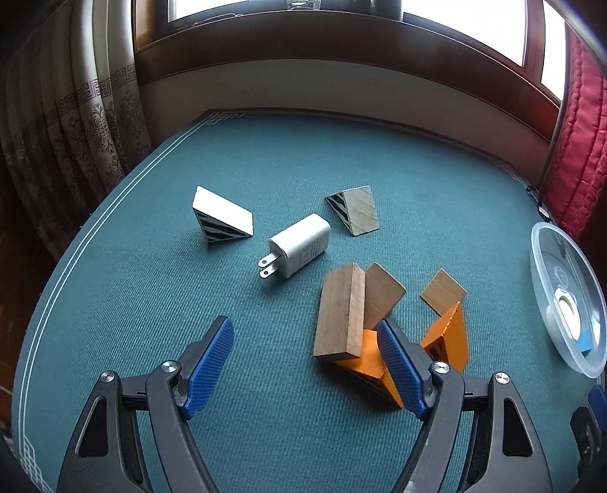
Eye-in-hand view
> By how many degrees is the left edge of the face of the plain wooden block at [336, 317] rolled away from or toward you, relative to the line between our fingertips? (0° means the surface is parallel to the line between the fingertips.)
47° away
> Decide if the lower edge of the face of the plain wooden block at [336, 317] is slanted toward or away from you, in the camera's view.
Toward
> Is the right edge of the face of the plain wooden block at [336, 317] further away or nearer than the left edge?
Nearer
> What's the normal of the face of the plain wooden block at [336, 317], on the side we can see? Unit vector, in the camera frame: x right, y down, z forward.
[-0.72, -0.53, -0.45]
